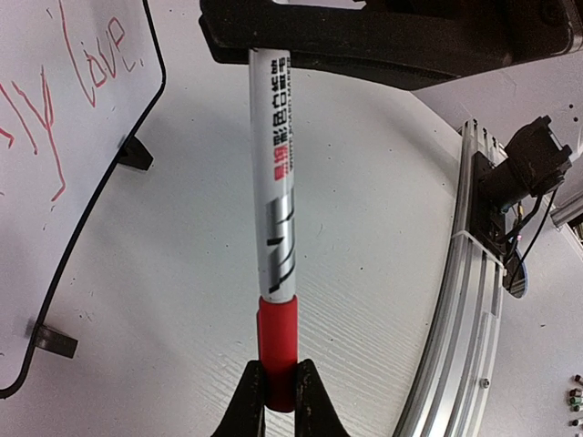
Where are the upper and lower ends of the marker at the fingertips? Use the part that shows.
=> [269, 48] and [282, 412]
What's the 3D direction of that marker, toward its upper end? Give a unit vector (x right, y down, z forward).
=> [-0.02, -0.98, -0.22]
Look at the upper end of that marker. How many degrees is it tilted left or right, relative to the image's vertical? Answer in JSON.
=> {"direction": "left", "degrees": 2}
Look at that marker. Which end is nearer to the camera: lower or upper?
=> Upper
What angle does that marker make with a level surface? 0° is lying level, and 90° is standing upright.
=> 38 deg
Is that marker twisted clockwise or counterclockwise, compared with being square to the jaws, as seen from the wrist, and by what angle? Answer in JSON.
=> {"direction": "counterclockwise", "degrees": 1}
